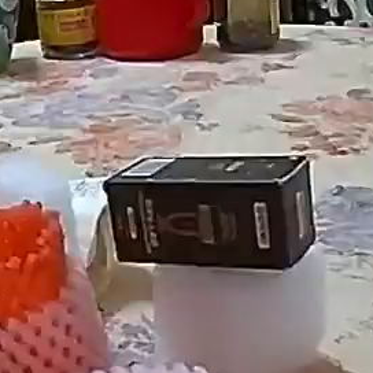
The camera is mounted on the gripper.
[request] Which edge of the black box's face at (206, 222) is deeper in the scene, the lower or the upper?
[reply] The lower edge
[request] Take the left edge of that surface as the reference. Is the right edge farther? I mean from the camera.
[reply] No
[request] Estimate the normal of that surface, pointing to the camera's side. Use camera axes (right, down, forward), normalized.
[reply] x=-0.41, y=0.24, z=-0.88
